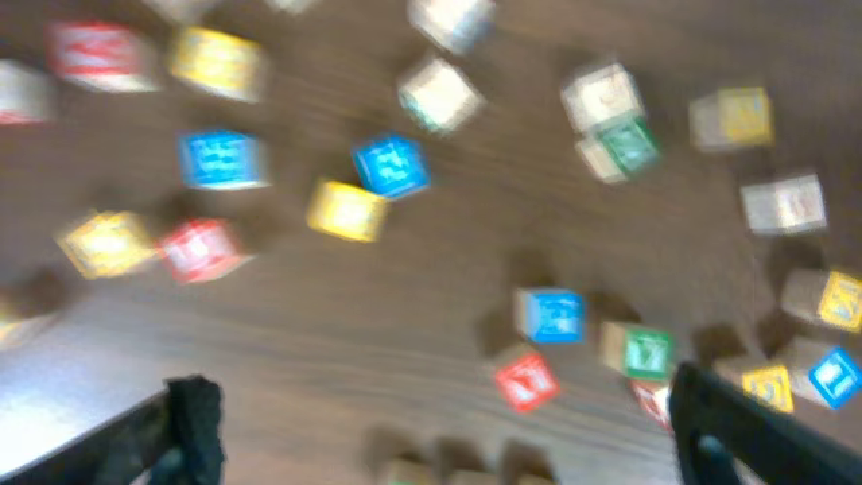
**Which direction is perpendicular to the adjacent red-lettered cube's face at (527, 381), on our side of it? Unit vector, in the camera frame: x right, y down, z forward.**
[0.06, 0.05, -1.00]

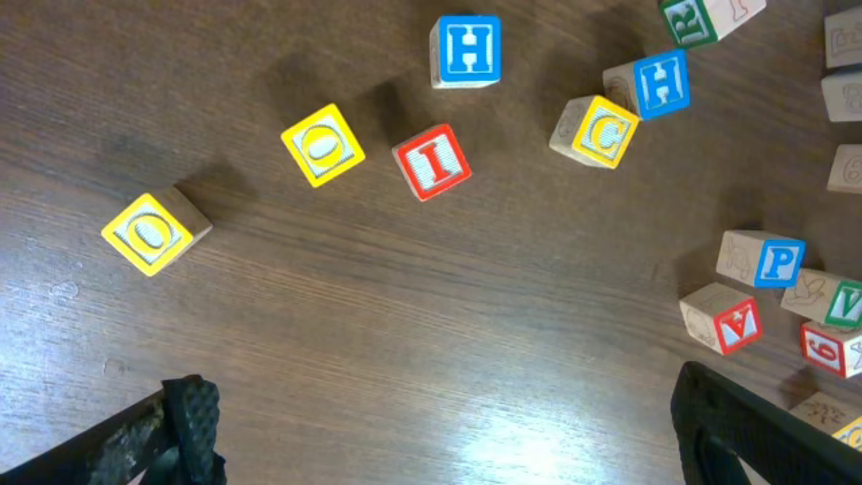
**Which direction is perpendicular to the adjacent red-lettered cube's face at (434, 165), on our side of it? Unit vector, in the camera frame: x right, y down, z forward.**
[0.17, 0.24, -0.96]

